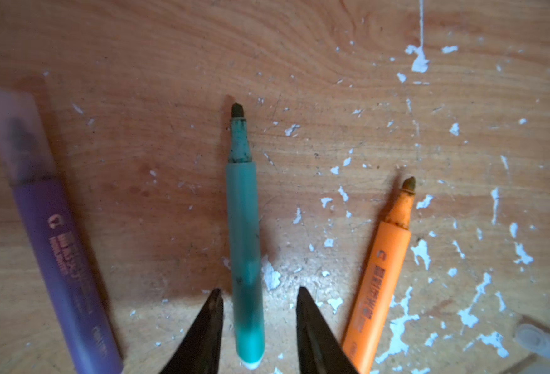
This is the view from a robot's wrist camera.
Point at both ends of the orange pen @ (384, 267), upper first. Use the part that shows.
(411, 176) and (353, 368)
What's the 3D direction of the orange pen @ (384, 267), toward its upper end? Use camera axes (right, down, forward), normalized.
[0.29, -0.96, -0.04]
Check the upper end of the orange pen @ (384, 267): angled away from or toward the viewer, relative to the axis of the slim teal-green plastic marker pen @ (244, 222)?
Away from the viewer.
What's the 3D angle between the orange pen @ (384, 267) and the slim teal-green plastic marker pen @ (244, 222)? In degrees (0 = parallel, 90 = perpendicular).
19 degrees.
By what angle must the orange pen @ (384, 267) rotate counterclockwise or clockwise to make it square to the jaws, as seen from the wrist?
Turn it 18 degrees counterclockwise.
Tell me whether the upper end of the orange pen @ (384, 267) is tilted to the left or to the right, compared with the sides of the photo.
To the right.
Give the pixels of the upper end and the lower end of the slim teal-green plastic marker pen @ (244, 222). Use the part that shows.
(238, 103) and (251, 369)
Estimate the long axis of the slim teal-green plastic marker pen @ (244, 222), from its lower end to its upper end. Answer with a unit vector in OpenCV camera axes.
[-0.04, -0.99, -0.11]
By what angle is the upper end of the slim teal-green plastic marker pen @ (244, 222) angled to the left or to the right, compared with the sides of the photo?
3 degrees to the left.
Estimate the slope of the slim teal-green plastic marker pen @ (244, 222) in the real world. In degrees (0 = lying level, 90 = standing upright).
2 degrees.
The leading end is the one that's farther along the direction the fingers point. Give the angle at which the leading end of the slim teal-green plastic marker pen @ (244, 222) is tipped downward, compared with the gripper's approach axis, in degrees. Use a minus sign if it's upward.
-67
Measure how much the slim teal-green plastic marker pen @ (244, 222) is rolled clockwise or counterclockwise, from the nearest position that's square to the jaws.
3 degrees counterclockwise.
